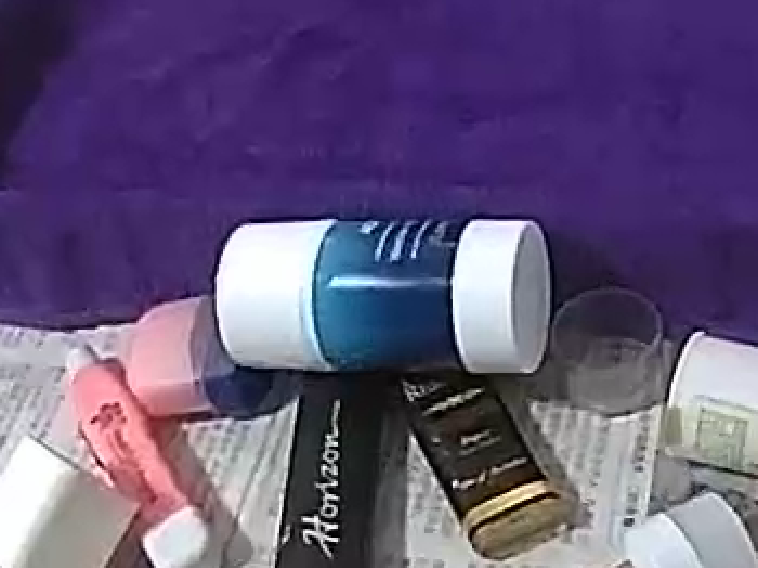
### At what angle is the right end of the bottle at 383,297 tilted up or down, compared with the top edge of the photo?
1° down

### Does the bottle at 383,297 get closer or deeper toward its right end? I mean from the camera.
closer

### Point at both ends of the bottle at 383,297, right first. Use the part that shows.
551,300 and 215,295

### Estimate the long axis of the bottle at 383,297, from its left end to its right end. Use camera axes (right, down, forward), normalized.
(0.93, 0.02, -0.37)

